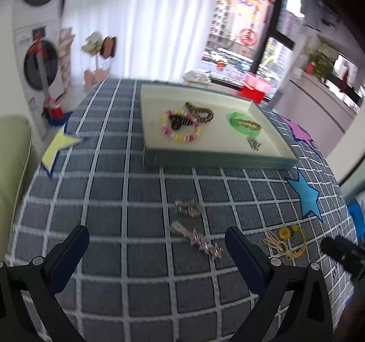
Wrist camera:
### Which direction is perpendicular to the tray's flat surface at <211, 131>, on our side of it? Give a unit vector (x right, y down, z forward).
[0.25, -0.63, -0.74]

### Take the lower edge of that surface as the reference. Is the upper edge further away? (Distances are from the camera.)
yes

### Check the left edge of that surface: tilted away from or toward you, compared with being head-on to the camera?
toward

